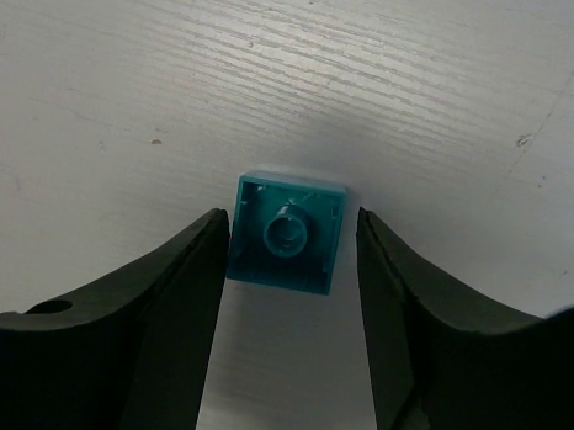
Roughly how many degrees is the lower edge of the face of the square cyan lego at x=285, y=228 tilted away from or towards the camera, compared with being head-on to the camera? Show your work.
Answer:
Normal (right, down, forward): x=-0.10, y=0.22, z=-0.97
Result: Away by 14°
